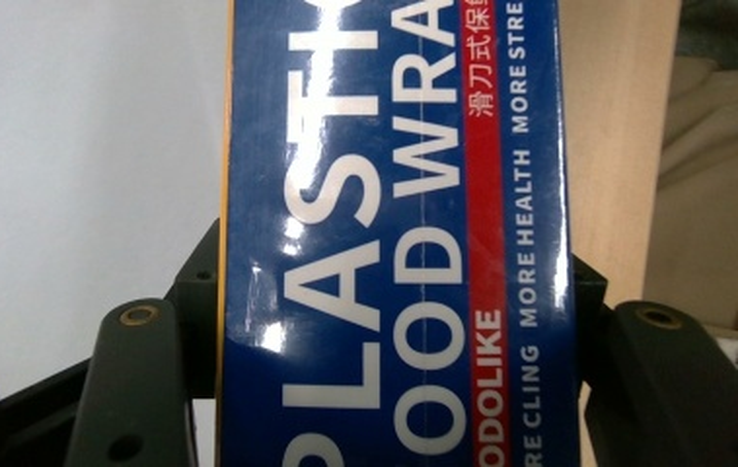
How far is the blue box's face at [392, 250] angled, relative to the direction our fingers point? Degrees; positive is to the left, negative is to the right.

5

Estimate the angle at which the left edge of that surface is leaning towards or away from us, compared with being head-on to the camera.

towards by 4 degrees

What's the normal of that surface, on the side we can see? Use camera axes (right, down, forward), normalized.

x=0.02, y=-0.11, z=-0.99

